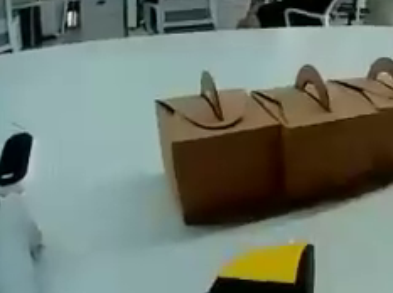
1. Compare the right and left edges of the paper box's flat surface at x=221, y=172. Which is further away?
Right
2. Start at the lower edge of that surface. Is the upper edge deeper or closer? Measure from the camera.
Closer
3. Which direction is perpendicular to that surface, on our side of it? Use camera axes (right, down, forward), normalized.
(0.19, 0.44, -0.88)
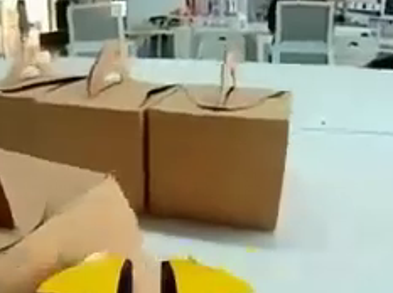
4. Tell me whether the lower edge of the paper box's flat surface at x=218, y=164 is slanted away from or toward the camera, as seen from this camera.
Away
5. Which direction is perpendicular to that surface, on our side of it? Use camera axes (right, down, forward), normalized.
(-0.25, 0.34, -0.91)
